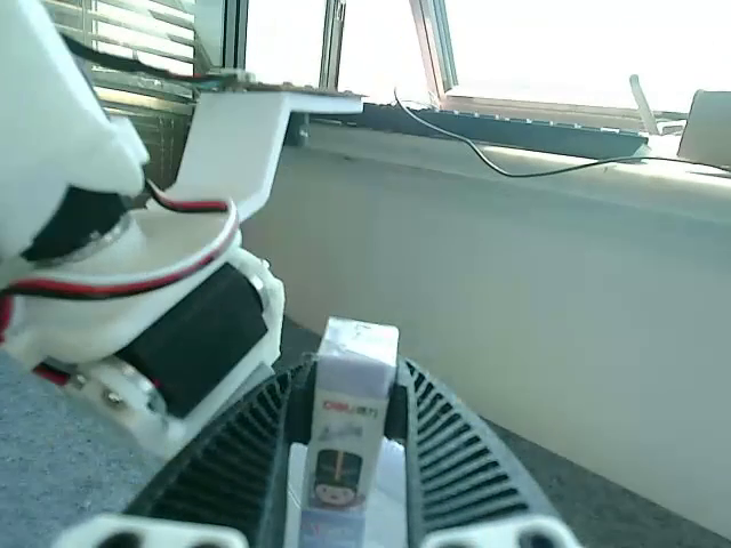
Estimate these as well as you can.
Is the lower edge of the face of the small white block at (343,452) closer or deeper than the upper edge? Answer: deeper
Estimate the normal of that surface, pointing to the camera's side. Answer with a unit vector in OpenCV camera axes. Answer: x=-0.06, y=0.27, z=-0.96
